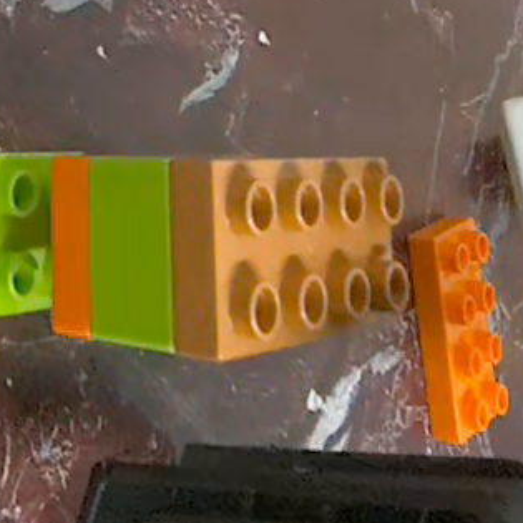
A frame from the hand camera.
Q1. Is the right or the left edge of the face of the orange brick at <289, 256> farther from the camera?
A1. right

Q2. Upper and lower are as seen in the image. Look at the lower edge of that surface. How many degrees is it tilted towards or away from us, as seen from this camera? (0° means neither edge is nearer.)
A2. away by 8 degrees

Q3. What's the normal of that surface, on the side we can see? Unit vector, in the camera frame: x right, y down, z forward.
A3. (0.81, 0.08, -0.58)

